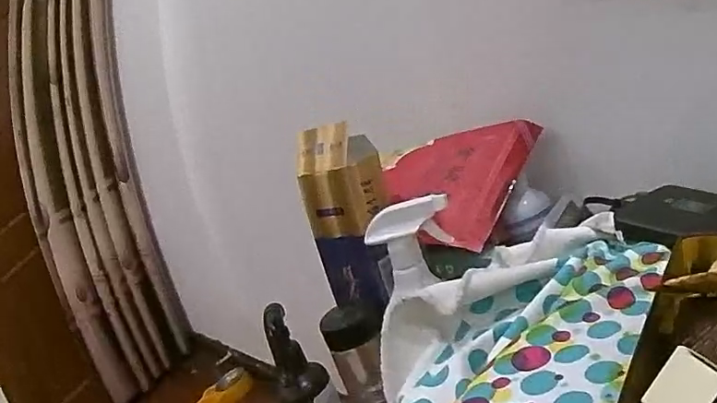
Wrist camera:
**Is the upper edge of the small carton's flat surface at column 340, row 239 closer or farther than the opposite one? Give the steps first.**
Normal (right, down, forward): x=-0.67, y=0.36, z=-0.65
Result: Closer

